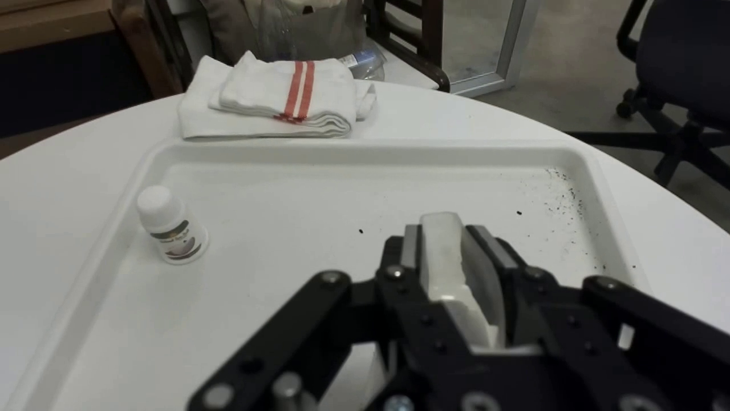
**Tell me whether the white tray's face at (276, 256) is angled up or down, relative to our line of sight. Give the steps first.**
Normal (right, down, forward): [-0.05, -0.66, -0.75]
Result: Up.

